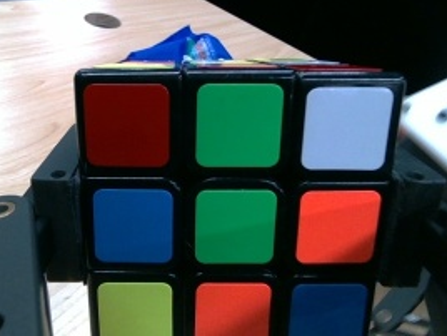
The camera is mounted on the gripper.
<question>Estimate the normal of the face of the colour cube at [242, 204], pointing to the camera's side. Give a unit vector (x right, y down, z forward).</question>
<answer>(0.07, 0.25, -0.96)</answer>
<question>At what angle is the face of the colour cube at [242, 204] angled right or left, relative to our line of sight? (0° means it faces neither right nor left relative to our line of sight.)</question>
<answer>7° right</answer>
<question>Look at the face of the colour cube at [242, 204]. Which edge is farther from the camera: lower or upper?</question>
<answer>the lower edge</answer>
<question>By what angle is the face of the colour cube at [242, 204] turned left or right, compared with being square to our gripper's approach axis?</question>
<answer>3° left</answer>
